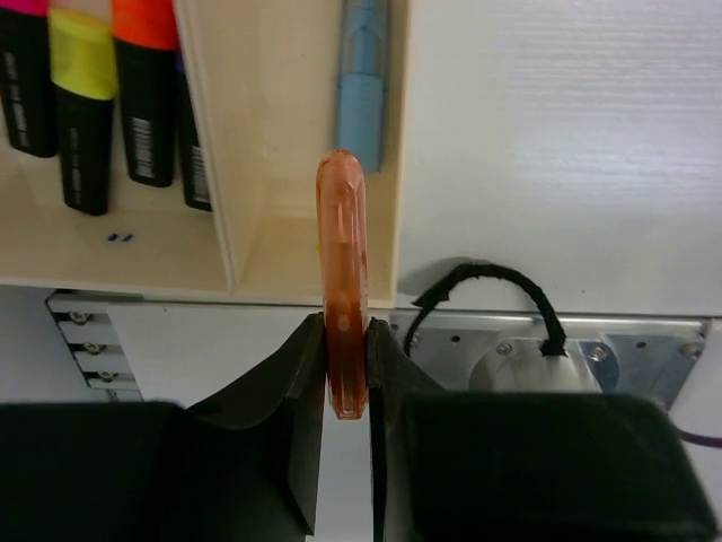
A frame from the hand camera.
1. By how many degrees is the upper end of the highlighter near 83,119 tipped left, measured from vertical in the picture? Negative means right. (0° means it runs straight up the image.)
2
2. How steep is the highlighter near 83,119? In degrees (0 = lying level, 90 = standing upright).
3°
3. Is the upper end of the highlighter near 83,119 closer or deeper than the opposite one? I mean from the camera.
closer
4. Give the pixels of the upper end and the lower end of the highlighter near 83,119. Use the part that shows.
79,11 and 87,214
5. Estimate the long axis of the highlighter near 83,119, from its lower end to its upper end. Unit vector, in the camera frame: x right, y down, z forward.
(0.33, -0.74, -0.58)
